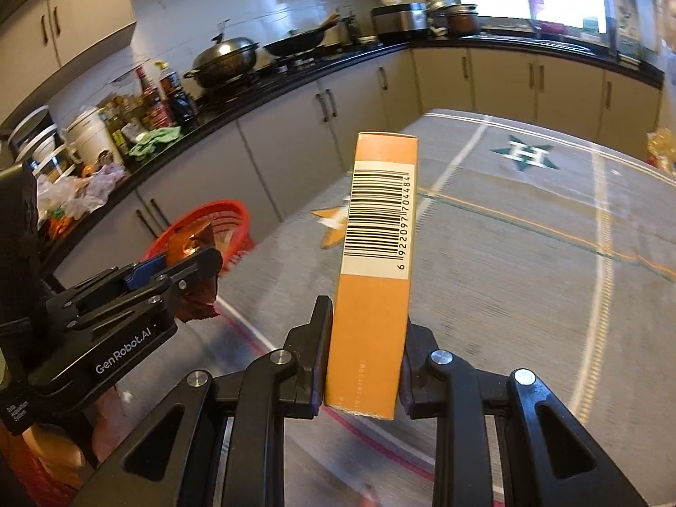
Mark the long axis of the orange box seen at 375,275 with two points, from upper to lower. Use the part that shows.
387,133 and 359,416

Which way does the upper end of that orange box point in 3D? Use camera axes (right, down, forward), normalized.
(0.12, -0.98, 0.18)

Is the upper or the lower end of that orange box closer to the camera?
lower

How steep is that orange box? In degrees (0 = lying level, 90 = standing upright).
30 deg

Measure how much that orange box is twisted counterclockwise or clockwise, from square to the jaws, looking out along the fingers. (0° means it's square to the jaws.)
7 deg CW

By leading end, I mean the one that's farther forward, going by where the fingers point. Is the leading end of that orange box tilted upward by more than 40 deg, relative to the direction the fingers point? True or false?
true

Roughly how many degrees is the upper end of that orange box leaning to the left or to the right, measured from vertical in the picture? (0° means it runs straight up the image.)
6 deg right

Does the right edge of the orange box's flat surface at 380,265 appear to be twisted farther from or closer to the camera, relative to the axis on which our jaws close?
closer

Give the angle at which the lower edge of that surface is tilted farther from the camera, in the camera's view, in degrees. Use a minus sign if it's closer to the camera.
-9

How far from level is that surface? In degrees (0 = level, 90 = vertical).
30 deg

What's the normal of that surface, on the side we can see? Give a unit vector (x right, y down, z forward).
(-0.20, -0.20, -0.96)

